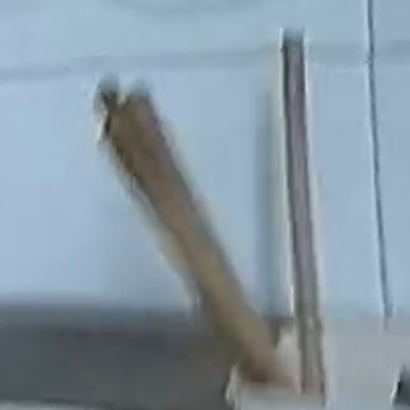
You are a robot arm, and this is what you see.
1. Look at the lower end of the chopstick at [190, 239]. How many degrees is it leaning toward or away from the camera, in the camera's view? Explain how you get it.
Ends: lower [277, 393]; upper [107, 83]
Axis, upper to lower (right, down, forward): x=0.47, y=0.84, z=0.27
Result: 17 degrees away from the camera.
